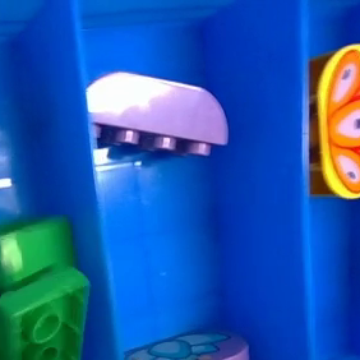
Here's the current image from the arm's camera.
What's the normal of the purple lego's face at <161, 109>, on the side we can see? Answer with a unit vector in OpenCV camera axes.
[0.51, -0.01, -0.86]
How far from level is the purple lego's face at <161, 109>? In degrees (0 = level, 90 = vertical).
2 degrees.
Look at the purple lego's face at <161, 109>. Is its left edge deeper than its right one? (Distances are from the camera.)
Nope.
